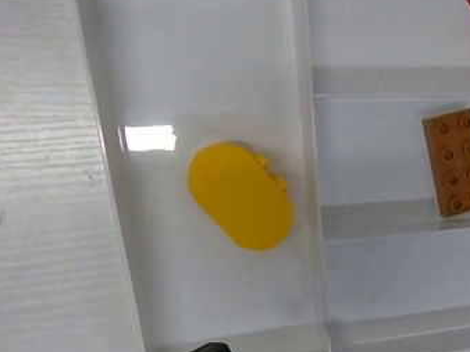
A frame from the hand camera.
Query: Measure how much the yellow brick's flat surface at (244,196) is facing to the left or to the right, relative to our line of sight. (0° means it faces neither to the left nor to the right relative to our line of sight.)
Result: right by 3°
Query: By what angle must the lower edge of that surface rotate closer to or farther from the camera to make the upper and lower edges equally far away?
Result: turn it closer to the camera by 6°
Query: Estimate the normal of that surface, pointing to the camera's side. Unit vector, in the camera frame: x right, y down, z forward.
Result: (0.03, 0.08, -1.00)
